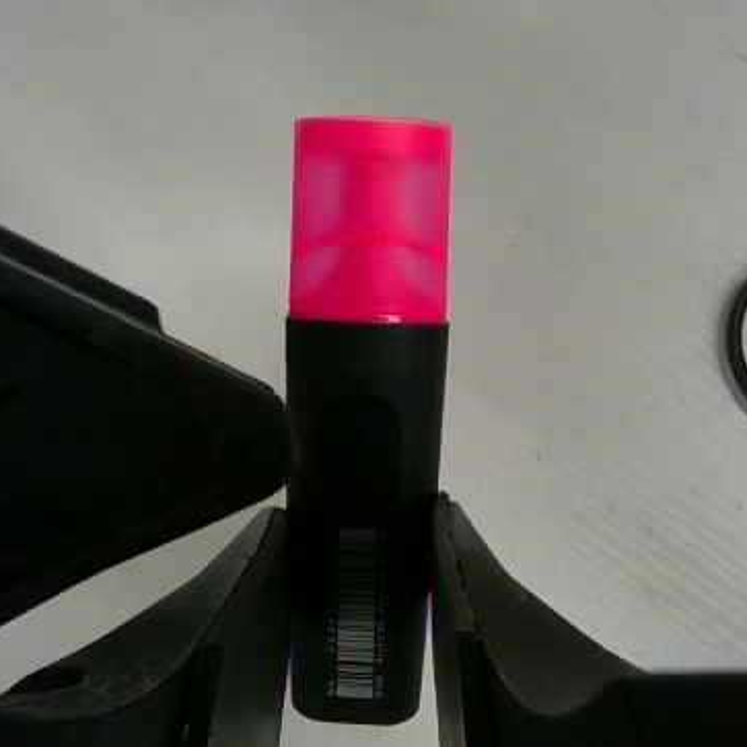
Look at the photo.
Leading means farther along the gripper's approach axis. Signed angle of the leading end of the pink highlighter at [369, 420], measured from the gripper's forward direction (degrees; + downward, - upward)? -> -51
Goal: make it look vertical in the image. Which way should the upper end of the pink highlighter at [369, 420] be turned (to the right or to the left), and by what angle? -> Turn it left by 2°.
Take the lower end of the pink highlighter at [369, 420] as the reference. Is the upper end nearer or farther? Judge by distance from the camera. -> Nearer.
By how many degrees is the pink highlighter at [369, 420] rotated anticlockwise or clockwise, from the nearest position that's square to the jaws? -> Clockwise by 4°.
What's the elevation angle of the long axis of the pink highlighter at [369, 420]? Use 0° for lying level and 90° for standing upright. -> 12°.
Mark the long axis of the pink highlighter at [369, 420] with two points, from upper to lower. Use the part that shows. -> [381, 119] and [358, 722]
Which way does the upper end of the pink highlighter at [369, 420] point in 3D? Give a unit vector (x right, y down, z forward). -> (0.04, -0.99, -0.14)
